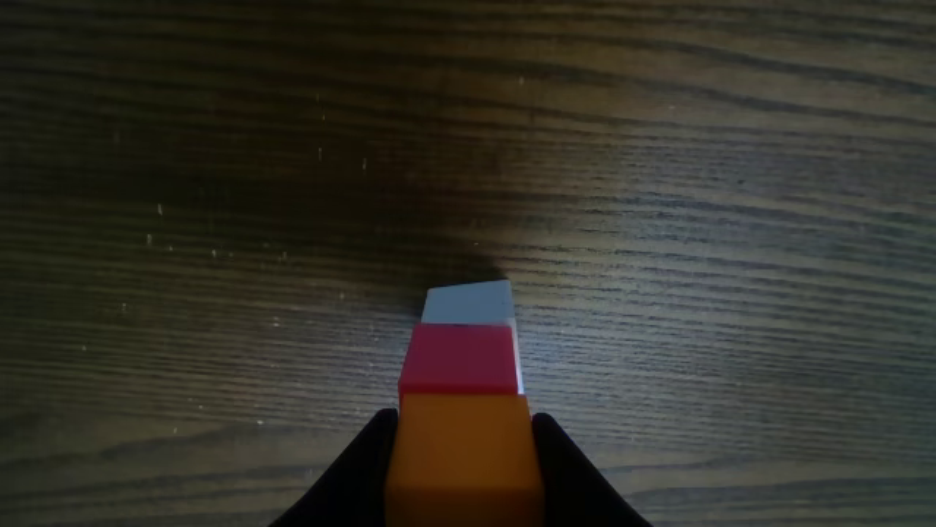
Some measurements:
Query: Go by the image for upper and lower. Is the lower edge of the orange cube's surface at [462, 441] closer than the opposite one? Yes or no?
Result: yes
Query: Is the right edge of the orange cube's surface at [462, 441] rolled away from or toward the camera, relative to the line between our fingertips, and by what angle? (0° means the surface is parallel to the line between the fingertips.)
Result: 1° away from the camera
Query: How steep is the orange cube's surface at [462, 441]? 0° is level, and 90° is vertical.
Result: 88°
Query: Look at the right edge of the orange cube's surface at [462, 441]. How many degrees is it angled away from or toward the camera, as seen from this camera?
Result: 1° away from the camera
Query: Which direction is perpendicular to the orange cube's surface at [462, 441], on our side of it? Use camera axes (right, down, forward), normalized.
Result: [0.02, -0.93, -0.37]
